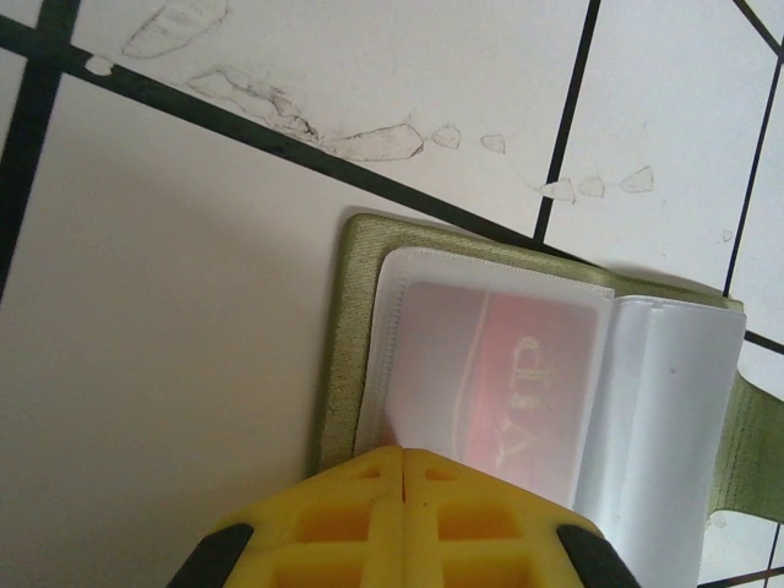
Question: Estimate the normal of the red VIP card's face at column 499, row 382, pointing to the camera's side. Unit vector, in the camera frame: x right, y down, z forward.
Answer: (0.50, 0.12, -0.86)

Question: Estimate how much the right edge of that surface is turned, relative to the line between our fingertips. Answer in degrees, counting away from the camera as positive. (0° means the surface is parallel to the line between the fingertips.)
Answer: 30

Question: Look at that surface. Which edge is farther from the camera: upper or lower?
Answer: lower

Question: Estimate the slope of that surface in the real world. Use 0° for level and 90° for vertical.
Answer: 2°

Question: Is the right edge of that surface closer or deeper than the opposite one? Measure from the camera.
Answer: deeper

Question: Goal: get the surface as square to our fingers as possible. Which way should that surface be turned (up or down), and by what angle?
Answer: turn it down by 18°

